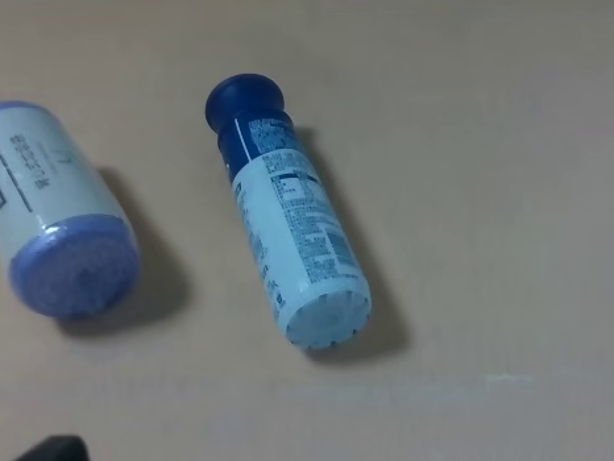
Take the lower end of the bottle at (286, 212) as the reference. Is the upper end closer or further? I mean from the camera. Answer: Further.
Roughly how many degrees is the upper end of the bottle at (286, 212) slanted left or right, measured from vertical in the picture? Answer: 21° left.
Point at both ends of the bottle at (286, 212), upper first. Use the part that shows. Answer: (235, 75) and (336, 343)
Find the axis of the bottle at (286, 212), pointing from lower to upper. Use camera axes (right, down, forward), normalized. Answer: [-0.28, -0.73, 0.62]
